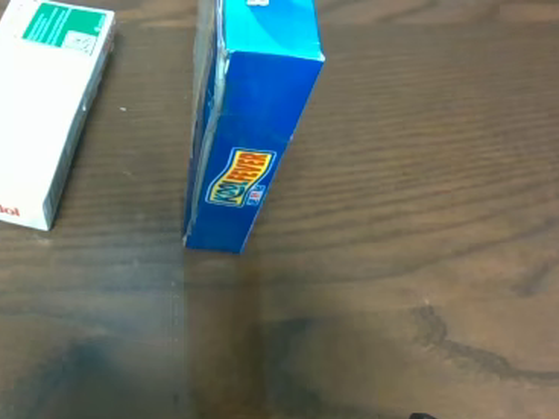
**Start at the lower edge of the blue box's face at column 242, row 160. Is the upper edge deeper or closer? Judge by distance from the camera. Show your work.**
Normal (right, down, forward): [0.01, 0.84, -0.54]
Result: closer

